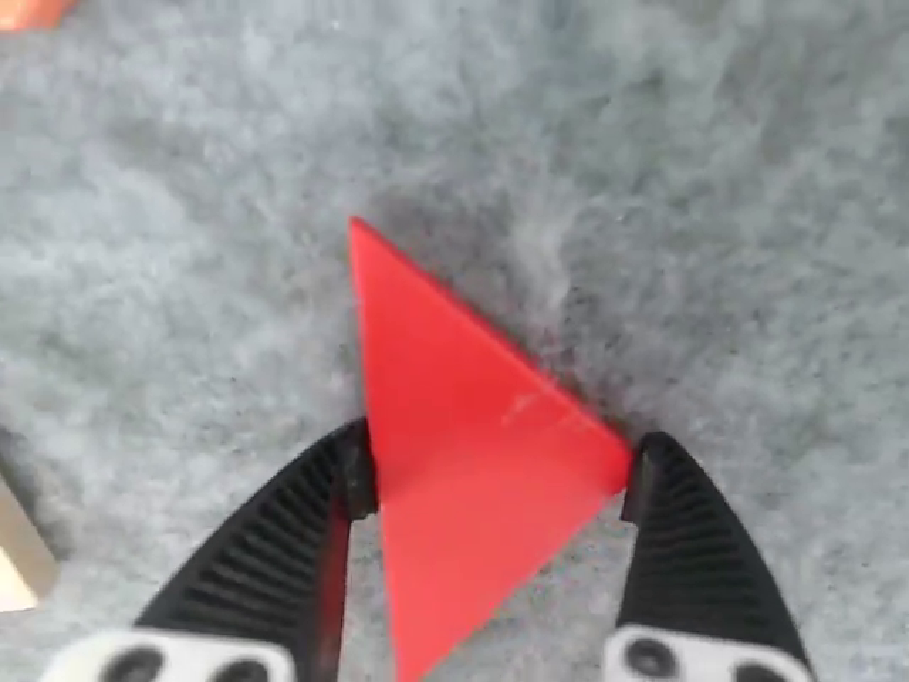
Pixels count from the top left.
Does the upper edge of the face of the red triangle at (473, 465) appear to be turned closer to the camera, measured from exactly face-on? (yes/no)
Yes.
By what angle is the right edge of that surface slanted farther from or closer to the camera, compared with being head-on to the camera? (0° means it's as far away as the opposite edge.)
Closer by 2°.
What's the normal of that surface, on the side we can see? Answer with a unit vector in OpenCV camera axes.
x=-0.05, y=0.42, z=-0.91
